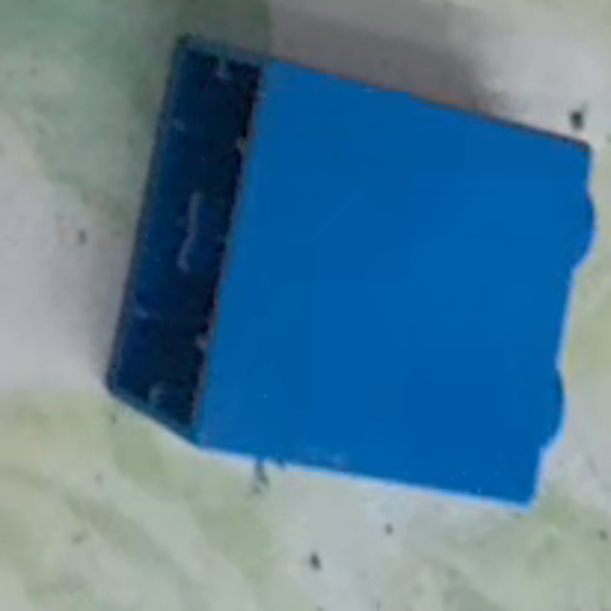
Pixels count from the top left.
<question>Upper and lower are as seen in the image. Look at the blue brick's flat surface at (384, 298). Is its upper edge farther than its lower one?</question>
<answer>no</answer>
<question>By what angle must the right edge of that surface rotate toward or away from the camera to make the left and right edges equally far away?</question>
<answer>turn it toward the camera by 35°</answer>
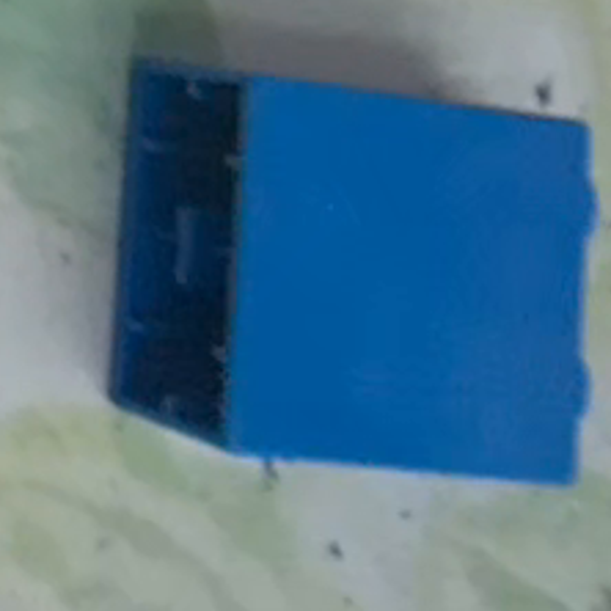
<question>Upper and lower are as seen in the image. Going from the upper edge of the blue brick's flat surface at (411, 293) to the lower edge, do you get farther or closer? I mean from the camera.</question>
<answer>farther</answer>
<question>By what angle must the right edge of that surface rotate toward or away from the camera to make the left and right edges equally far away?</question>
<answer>turn it toward the camera by 42°</answer>
